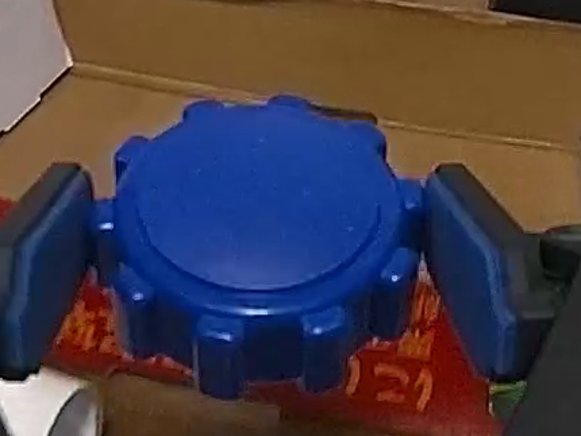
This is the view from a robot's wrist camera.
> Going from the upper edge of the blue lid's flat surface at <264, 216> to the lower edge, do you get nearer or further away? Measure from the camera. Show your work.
Normal (right, down, forward): (0.07, -0.60, -0.80)
Result: nearer
